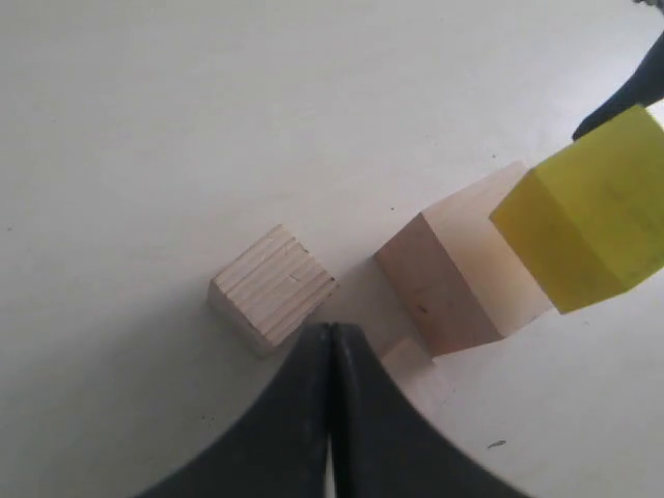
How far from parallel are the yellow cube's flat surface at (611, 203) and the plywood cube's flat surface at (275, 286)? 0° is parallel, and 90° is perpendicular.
39 deg
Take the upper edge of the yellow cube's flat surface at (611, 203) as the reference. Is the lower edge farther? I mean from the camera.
no
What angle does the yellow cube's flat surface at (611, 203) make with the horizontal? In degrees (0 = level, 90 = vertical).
40 deg
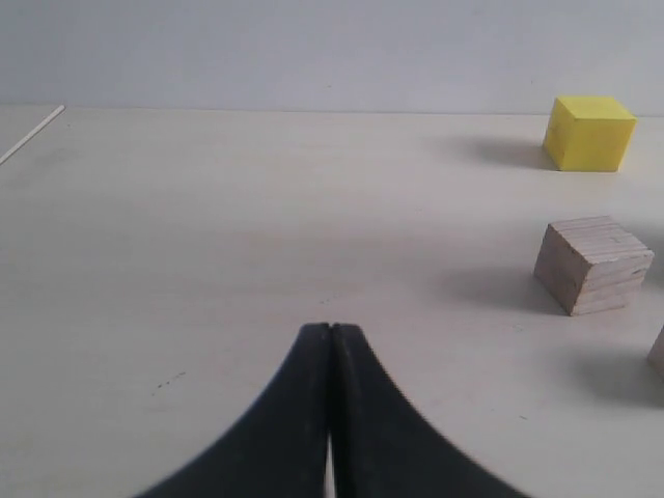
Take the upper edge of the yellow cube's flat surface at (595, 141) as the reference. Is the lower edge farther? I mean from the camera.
yes
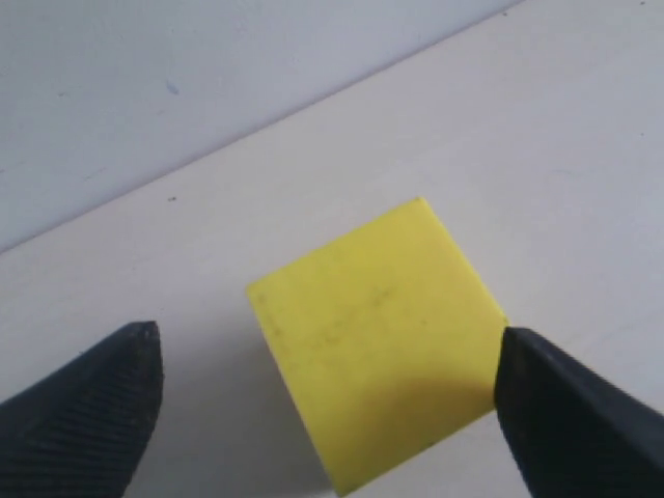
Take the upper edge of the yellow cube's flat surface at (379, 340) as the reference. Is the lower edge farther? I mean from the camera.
no
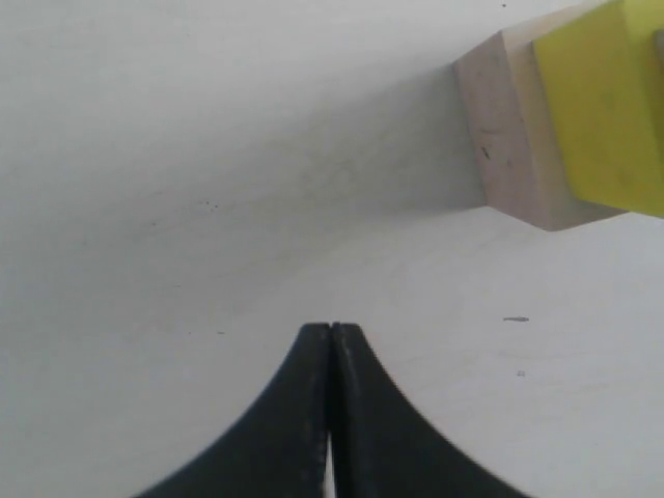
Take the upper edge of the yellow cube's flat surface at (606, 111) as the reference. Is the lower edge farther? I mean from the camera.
yes
